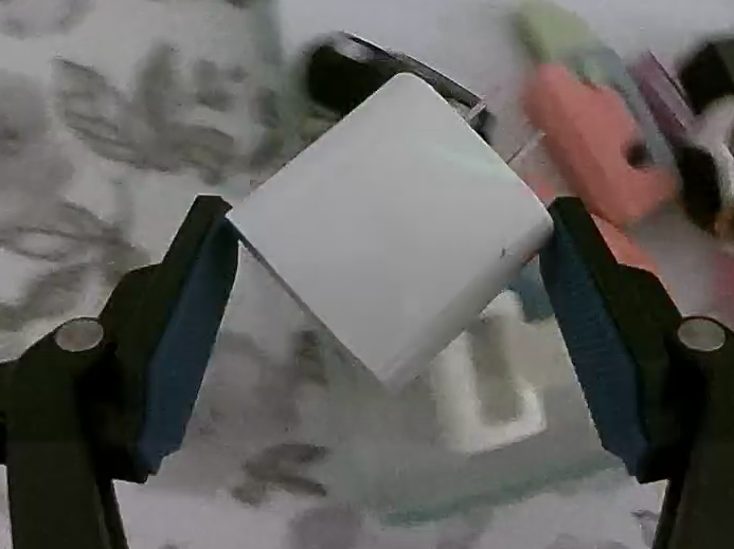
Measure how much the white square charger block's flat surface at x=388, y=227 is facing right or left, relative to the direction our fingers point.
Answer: Right by 5 degrees.
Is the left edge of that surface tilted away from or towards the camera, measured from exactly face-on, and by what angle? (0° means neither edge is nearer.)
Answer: Towards the camera by 5 degrees.
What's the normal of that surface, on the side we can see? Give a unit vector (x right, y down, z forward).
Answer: (0.06, 0.01, -1.00)
